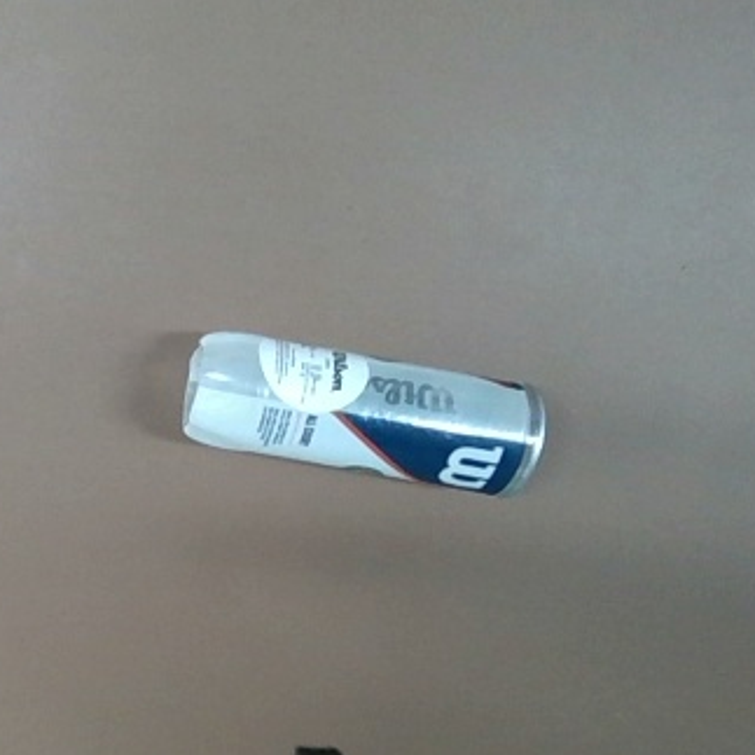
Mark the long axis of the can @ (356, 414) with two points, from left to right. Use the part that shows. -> (187, 384) and (542, 447)
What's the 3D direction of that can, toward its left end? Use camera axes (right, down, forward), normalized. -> x=-0.94, y=-0.19, z=-0.29
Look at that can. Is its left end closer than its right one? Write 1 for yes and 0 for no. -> 1
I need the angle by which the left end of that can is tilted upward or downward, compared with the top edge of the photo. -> 10° upward
